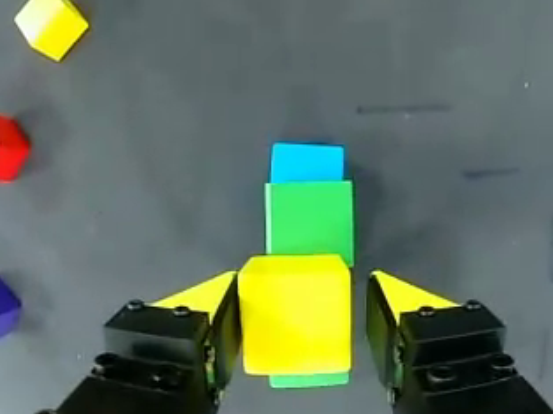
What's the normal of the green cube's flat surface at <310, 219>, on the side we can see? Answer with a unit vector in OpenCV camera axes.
x=-0.05, y=0.09, z=-0.99
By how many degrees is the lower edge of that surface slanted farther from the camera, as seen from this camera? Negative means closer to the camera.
7
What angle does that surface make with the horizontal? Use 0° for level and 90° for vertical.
2°
